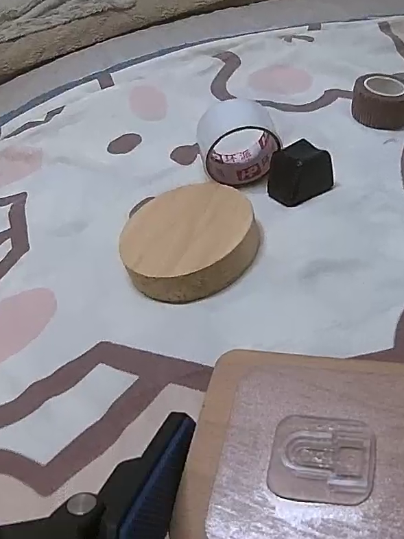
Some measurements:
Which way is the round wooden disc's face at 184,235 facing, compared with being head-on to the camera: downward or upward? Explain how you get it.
Normal (right, down, forward): x=-0.24, y=-0.67, z=-0.71
Result: Up
